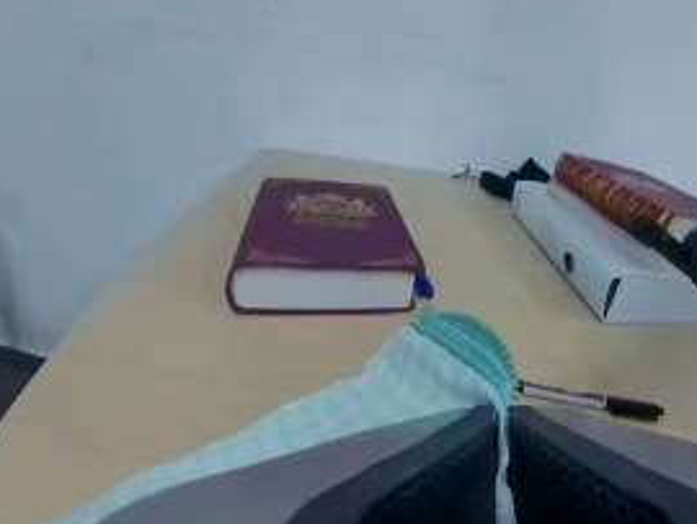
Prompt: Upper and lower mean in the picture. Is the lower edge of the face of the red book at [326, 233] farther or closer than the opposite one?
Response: closer

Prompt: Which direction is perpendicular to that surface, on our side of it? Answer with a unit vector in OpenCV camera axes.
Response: x=0.08, y=-0.87, z=-0.49

